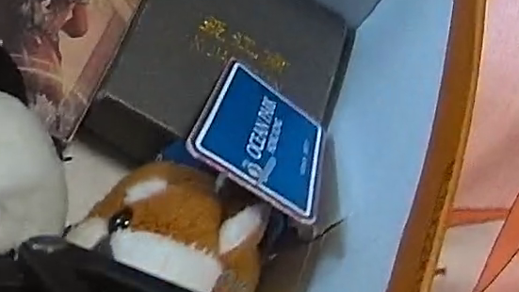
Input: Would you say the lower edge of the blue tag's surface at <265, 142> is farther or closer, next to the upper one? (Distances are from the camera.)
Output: Closer.
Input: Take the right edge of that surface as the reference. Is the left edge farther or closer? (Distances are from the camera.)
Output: Closer.
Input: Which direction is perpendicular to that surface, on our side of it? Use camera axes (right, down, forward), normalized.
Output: (0.54, -0.70, -0.46)
